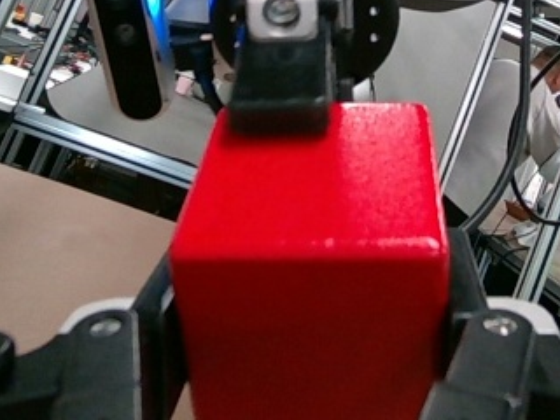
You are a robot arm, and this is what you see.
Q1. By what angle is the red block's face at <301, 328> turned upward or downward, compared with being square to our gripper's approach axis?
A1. 17° down

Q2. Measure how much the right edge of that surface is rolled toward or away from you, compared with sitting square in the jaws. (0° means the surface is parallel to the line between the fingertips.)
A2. 0°

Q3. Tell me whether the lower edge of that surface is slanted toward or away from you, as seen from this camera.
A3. Away

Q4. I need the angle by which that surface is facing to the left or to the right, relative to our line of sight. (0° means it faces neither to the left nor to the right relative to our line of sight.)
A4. 6° left

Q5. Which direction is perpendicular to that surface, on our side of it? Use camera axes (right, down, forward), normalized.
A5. x=-0.10, y=0.62, z=-0.78

